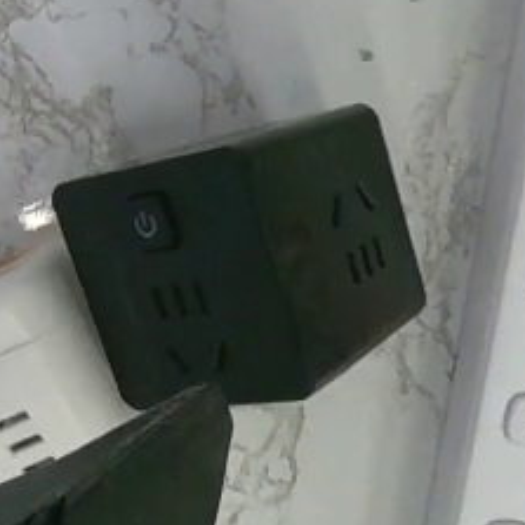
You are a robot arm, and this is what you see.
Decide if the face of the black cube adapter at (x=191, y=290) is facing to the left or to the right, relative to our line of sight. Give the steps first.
Normal (right, down, forward): x=-0.49, y=0.30, z=-0.82
Result: Left
